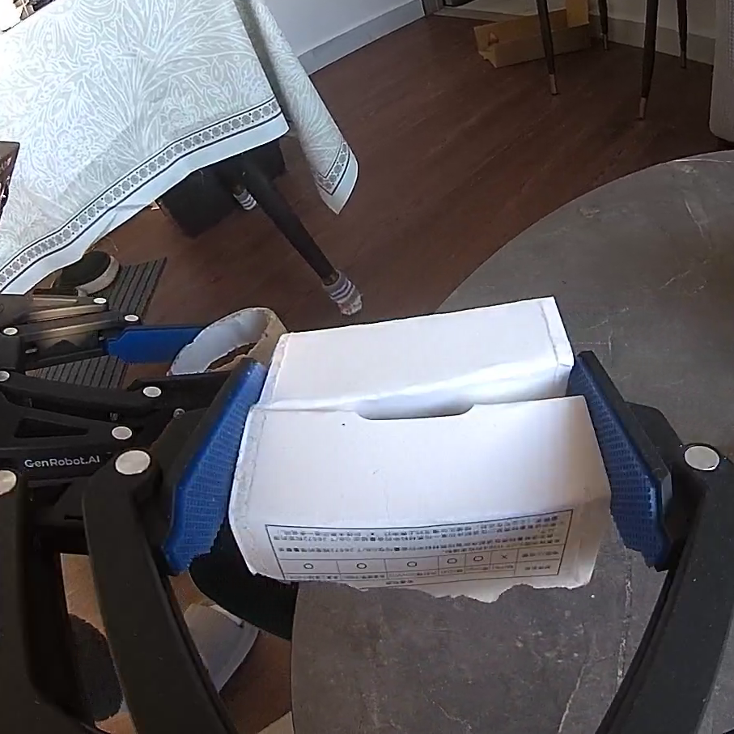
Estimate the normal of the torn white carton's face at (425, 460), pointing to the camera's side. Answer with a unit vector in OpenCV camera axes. [-0.14, -0.62, -0.77]
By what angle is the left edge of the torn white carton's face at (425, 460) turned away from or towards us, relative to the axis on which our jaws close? Away by 5°.
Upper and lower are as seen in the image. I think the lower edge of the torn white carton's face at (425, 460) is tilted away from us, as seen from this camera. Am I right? No.
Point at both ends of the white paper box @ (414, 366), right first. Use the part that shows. (571, 343) and (257, 379)
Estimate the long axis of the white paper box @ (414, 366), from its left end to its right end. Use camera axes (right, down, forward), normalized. [0.98, -0.11, -0.15]
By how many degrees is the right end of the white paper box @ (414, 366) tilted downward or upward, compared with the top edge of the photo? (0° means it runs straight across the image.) Up by 7°.
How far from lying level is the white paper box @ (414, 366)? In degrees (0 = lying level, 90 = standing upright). 6°.
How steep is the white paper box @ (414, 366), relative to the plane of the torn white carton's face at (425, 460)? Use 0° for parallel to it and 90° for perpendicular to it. 2°.
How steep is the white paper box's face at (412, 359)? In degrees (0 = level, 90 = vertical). 10°.
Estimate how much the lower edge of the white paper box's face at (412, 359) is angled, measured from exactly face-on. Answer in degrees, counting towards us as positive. 42
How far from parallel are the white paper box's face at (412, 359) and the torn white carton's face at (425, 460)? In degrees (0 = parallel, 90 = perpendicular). 5°.
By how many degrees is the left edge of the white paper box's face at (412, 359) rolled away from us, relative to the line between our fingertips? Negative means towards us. 8
